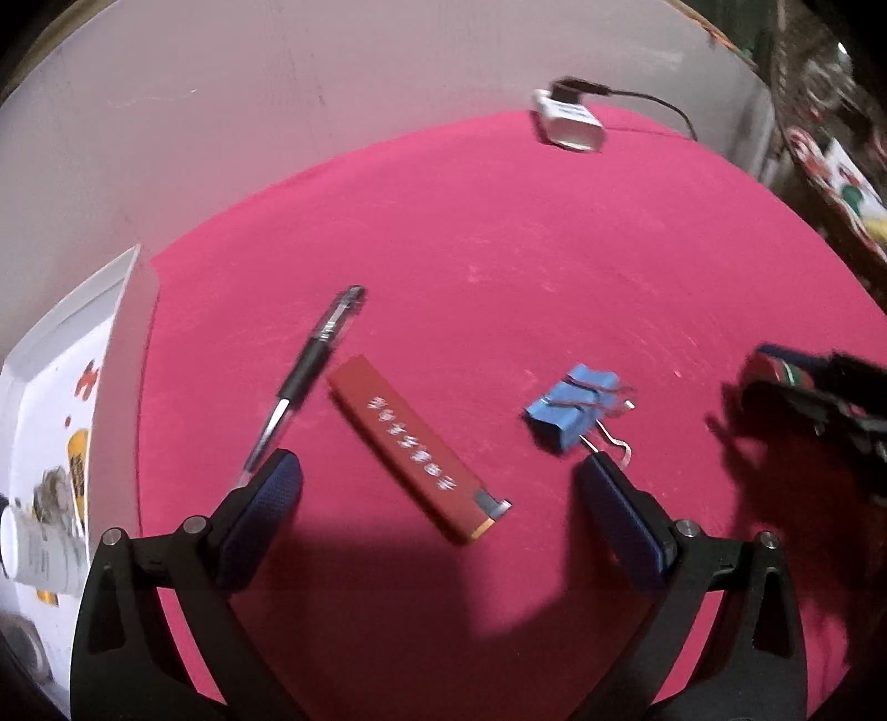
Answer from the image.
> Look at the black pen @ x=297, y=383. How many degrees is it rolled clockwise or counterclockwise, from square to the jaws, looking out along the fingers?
clockwise by 28°
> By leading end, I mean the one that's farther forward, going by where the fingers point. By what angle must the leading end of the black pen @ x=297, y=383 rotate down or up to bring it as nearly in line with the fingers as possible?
turn it down by 45°
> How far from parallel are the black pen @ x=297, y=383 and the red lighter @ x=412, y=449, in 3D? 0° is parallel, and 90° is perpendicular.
62°
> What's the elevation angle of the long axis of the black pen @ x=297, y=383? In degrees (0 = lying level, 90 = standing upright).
1°
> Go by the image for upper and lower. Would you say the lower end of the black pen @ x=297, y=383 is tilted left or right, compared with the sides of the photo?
left
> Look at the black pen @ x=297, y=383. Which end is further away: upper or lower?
upper
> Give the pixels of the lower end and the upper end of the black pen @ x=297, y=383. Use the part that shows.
x=243, y=487 and x=359, y=283
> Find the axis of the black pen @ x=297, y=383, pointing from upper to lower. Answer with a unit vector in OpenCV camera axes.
x=-0.34, y=0.81, z=-0.47
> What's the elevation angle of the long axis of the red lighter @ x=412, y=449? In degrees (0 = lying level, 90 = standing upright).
2°
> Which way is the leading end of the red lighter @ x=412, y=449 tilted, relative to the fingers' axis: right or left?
left
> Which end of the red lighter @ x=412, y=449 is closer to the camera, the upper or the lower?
lower
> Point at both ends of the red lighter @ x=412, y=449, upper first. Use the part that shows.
x=340, y=364 and x=488, y=529
